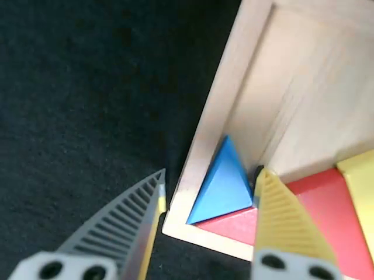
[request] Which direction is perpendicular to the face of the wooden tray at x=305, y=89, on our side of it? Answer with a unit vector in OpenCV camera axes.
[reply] x=-0.06, y=0.43, z=-0.90
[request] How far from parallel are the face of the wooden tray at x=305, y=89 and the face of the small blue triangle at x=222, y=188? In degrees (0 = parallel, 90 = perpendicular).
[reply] 2°
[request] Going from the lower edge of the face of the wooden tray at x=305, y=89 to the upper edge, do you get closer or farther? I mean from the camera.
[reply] Closer
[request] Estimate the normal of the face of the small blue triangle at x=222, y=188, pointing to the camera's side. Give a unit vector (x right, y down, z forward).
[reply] x=-0.06, y=0.40, z=-0.91
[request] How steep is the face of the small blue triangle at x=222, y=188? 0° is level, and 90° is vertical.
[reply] 1°
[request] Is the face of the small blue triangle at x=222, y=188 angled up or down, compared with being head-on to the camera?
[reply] Down
